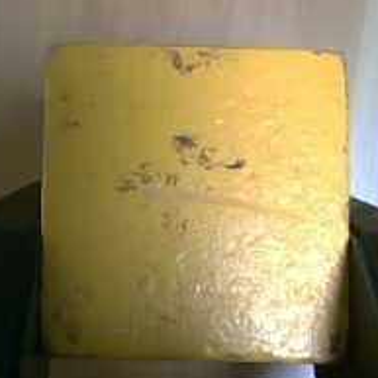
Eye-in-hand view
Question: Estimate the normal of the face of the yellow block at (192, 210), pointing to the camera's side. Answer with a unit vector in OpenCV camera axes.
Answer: x=0.08, y=-0.09, z=-0.99

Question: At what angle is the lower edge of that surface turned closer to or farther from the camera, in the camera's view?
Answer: 4° closer

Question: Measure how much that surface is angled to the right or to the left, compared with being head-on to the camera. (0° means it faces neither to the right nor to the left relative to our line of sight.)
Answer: 5° right

